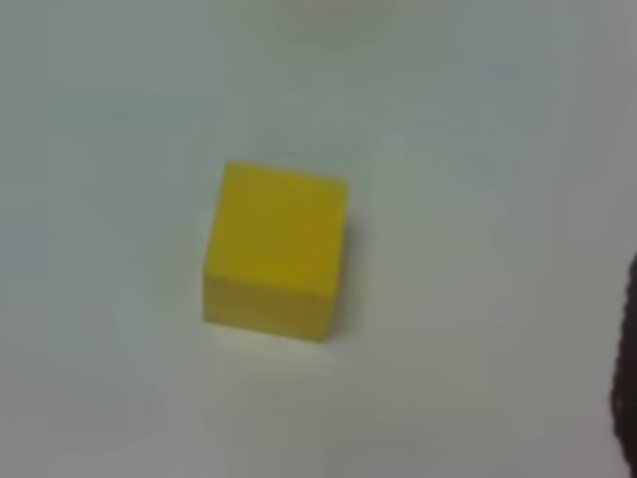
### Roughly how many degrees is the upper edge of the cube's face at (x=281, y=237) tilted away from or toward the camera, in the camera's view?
away from the camera by 27°

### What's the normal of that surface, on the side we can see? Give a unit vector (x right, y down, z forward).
(0.11, -0.45, -0.89)

